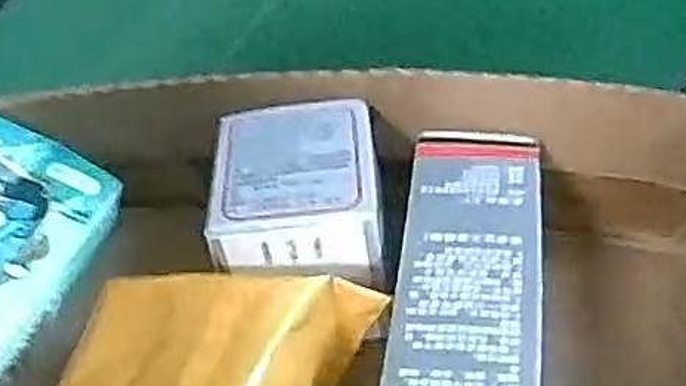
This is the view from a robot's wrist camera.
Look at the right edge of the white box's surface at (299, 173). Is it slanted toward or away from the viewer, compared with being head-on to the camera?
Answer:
toward
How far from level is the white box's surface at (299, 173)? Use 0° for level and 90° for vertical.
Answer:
0 degrees
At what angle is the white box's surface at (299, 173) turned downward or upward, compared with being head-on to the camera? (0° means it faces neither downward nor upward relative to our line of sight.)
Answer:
up by 53 degrees
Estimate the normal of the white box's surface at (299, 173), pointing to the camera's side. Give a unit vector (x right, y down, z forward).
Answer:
x=-0.15, y=-0.77, z=-0.62
